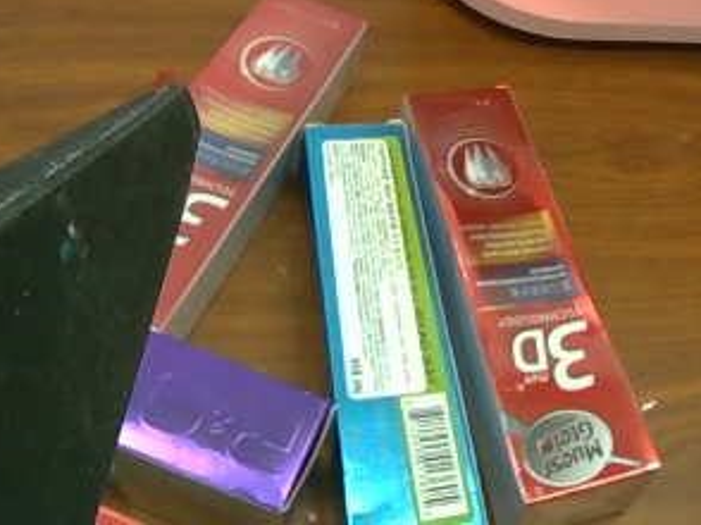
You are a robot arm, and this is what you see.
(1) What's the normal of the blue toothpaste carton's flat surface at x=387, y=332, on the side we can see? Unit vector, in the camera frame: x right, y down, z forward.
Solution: (0.11, -0.52, -0.85)
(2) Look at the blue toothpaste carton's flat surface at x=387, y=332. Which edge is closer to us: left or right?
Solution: left
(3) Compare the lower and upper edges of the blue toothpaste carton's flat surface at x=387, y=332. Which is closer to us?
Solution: lower
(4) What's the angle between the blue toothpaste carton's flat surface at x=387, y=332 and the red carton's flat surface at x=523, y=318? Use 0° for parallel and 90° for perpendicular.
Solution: 0°
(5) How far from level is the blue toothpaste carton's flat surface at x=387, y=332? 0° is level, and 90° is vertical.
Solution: 1°
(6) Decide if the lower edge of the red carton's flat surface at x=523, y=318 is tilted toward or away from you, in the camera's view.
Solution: toward
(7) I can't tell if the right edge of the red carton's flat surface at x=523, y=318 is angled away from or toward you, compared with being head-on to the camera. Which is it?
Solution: away
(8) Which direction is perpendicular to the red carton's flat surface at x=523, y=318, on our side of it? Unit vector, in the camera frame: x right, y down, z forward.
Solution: (0.11, -0.52, -0.85)
